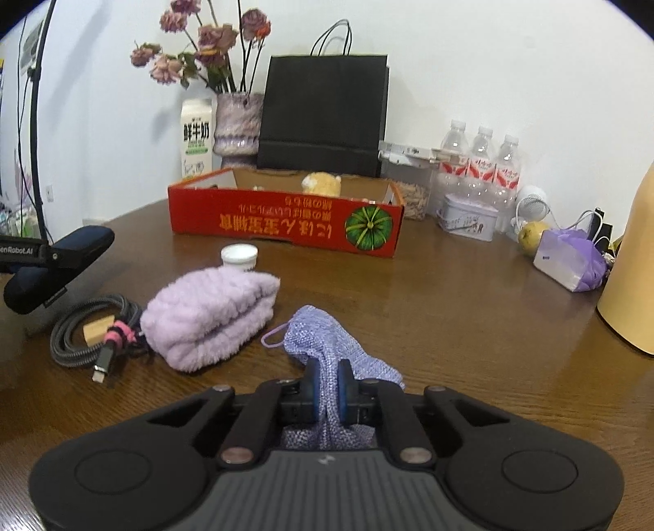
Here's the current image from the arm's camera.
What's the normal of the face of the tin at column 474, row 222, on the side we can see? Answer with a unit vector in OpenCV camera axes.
[-0.14, 0.34, -0.93]
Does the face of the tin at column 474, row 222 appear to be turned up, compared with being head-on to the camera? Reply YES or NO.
NO
